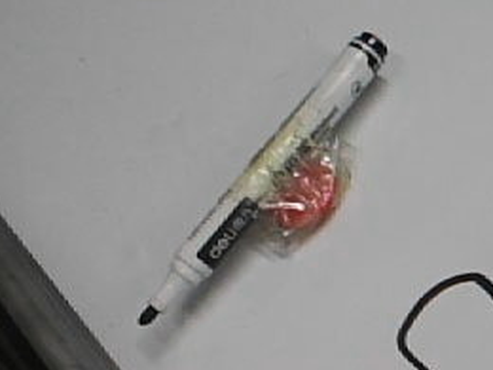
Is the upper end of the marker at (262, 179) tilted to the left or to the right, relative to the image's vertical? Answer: right
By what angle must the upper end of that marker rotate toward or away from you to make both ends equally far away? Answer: turn it 7 degrees toward me
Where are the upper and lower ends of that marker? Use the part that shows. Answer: (377, 39) and (141, 325)
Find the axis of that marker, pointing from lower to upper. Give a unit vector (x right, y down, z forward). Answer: x=0.63, y=-0.77, z=0.10
